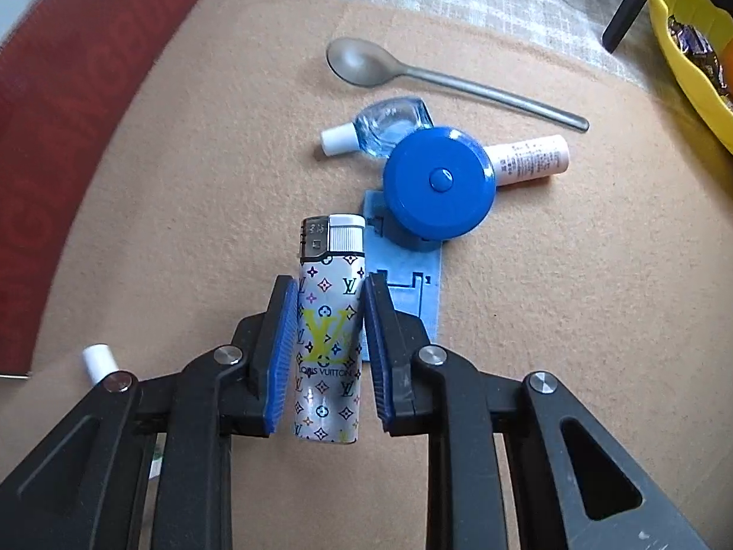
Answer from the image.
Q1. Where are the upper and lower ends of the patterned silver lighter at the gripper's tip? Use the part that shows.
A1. (333, 213) and (324, 442)

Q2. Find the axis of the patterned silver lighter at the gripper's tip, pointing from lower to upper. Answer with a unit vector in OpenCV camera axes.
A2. (0.03, -1.00, 0.00)

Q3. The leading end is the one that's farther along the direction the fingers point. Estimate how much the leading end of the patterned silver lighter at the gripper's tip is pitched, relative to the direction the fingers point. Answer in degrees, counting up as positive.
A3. 63

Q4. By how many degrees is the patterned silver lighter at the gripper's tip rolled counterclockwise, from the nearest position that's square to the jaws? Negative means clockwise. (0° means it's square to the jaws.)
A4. -2

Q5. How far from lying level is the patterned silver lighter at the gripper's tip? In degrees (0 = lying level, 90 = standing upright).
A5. 11°

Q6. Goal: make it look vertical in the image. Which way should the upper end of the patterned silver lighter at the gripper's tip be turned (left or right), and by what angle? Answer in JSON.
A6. {"turn": "left", "degrees": 2}

